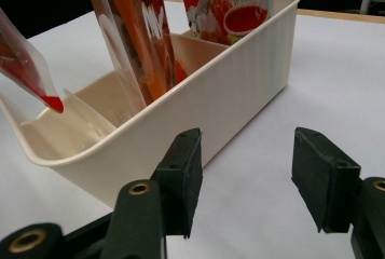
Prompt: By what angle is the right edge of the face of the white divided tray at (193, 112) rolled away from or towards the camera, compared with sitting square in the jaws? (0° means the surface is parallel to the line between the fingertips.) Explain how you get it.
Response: Normal (right, down, forward): (0.68, 0.43, -0.59)
Line between the fingertips: (0.99, 0.01, -0.14)
Result: Away by 50 degrees

